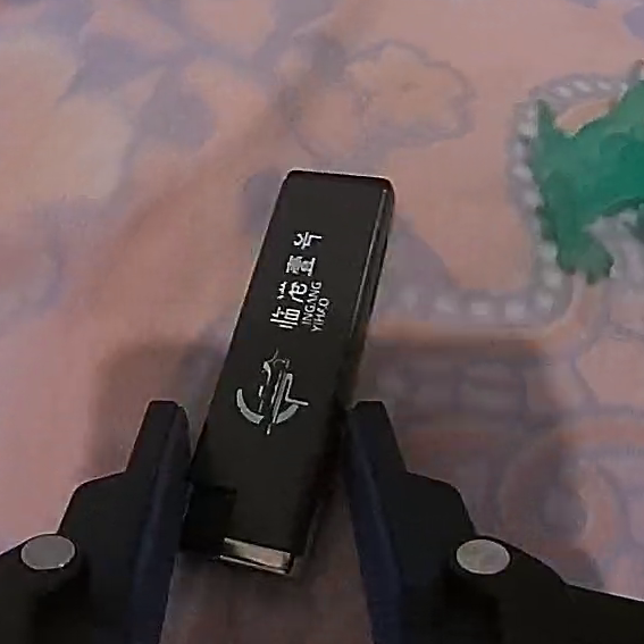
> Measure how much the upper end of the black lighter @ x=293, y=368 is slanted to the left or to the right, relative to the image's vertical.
Right by 14 degrees
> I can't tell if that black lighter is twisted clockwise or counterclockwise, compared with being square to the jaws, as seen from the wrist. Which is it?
CW
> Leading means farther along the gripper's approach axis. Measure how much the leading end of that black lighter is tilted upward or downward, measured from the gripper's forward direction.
Up by 46 degrees
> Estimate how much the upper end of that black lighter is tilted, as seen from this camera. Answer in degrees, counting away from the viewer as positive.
21
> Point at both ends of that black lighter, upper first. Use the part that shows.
x=340, y=168 and x=243, y=566
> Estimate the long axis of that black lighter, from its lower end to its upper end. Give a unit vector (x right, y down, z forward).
x=0.20, y=-0.90, z=0.40
